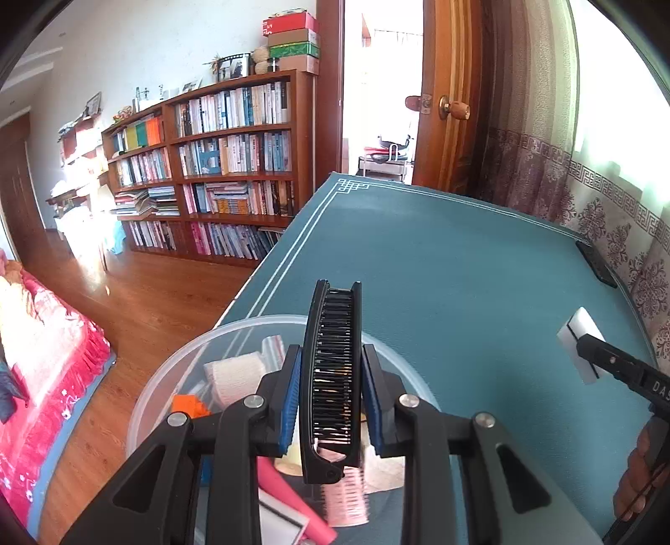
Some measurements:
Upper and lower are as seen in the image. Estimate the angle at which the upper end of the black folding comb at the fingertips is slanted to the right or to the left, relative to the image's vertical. 2 degrees to the right
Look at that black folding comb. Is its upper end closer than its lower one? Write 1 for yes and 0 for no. 0
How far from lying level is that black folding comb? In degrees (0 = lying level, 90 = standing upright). 9 degrees
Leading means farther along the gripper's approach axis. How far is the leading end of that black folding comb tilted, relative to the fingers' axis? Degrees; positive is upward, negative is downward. 36
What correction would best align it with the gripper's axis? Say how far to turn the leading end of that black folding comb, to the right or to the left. turn it 3 degrees to the left
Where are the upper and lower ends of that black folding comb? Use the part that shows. (335, 280) and (327, 484)
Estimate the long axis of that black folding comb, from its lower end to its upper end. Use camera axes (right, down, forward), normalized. (0.03, -0.74, 0.67)
